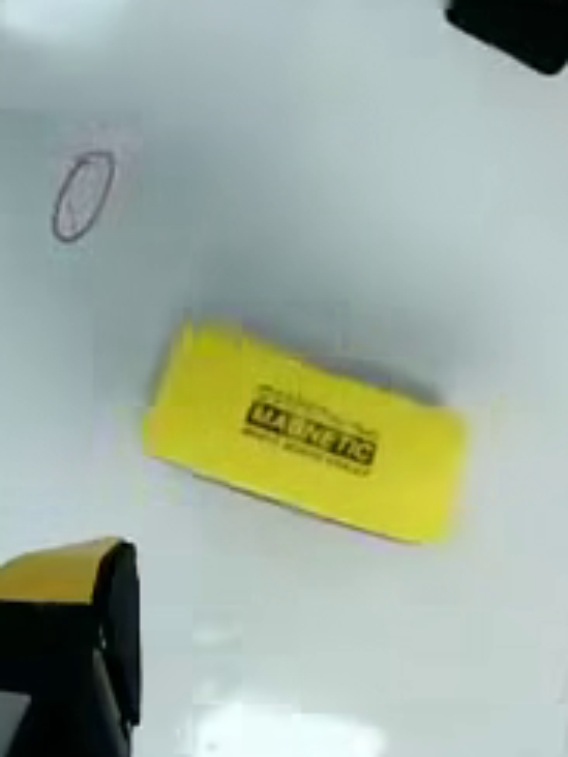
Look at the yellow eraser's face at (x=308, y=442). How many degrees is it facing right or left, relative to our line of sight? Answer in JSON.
{"direction": "right", "degrees": 6}
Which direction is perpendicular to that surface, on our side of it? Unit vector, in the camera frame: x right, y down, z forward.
[0.07, -0.17, -0.98]
